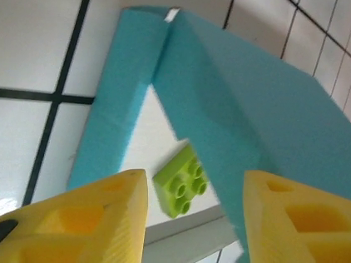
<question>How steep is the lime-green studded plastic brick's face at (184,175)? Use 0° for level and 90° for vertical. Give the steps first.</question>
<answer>Normal (right, down, forward): x=0.66, y=0.33, z=-0.67
Up: x=0.73, y=0.36, z=-0.58
Result: 7°.</answer>
